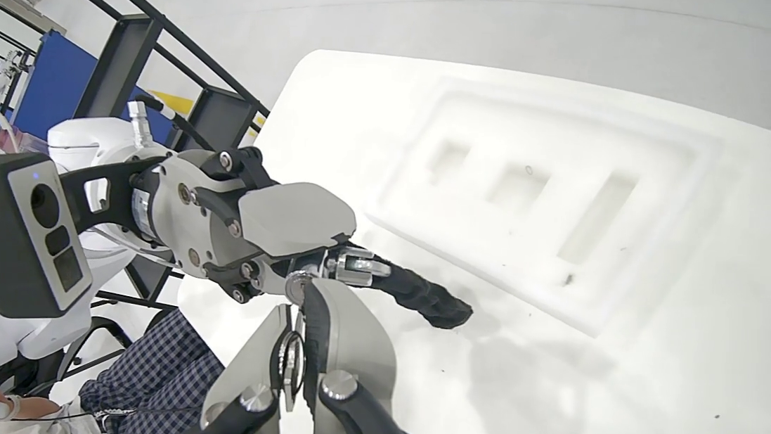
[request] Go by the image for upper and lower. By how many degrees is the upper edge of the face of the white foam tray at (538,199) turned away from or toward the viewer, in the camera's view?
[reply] Away by 26 degrees.
